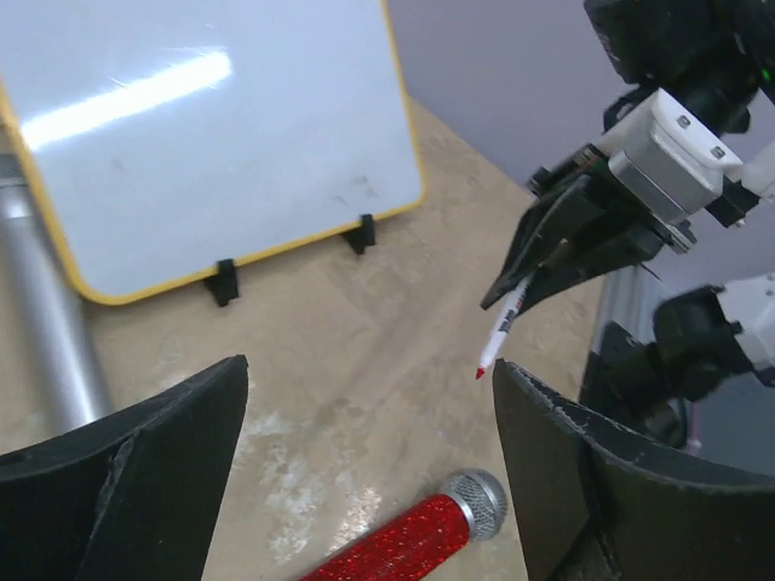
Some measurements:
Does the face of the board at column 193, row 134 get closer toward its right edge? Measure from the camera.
No.

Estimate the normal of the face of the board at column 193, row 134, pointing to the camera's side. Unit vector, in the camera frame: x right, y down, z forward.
[0.69, -0.01, -0.72]

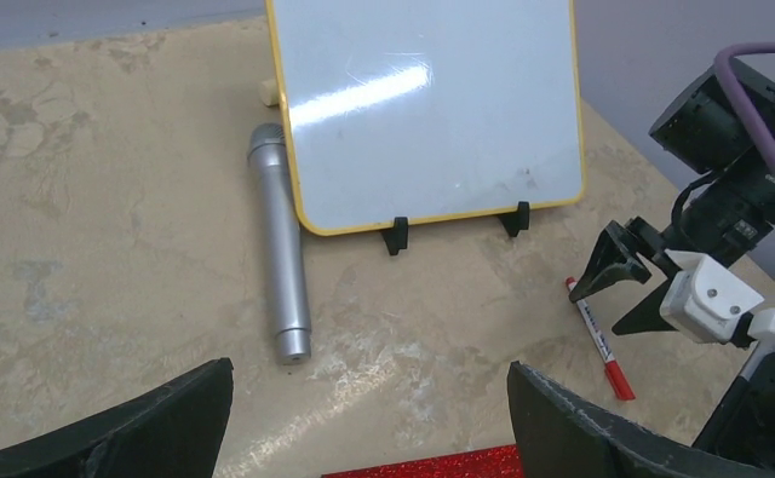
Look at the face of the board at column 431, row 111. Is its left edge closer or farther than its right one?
Closer.

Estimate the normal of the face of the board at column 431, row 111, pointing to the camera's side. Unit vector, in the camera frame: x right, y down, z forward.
[0.42, -0.03, -0.91]

